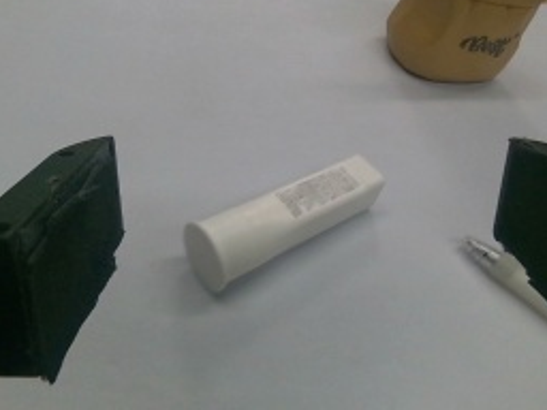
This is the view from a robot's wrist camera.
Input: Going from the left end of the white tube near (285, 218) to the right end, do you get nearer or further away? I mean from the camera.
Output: Further away.
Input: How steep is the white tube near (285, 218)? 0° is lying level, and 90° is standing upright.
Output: 3°.
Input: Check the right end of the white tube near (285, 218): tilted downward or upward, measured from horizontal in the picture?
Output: Upward.
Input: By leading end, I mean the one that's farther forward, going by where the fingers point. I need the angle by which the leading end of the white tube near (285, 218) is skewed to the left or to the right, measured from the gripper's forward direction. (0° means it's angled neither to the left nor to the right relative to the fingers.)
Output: To the right by 51°.
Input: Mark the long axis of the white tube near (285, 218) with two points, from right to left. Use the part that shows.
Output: (379, 172) and (191, 265)
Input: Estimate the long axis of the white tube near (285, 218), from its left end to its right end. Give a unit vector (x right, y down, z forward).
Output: (0.76, -0.35, 0.55)
